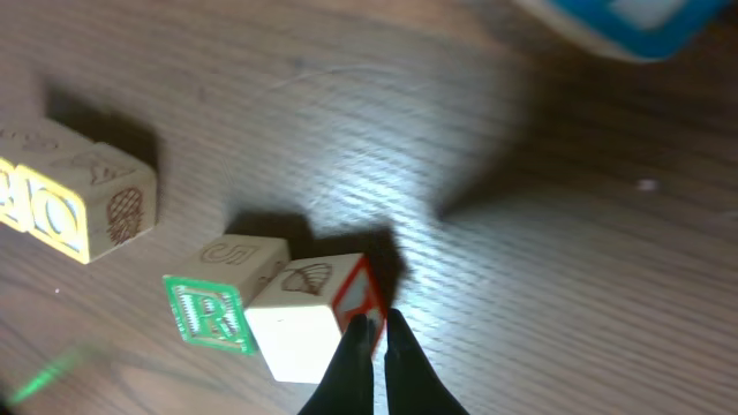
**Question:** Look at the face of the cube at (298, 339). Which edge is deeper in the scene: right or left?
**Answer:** left

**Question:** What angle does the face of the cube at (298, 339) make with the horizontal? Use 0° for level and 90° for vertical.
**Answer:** 2°

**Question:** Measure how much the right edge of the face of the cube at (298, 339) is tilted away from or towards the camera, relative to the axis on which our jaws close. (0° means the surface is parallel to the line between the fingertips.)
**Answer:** 17° towards

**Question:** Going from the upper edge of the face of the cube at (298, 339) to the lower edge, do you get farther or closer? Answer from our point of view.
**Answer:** farther

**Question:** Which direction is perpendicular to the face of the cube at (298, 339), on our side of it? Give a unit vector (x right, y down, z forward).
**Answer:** (-0.29, 0.37, -0.88)

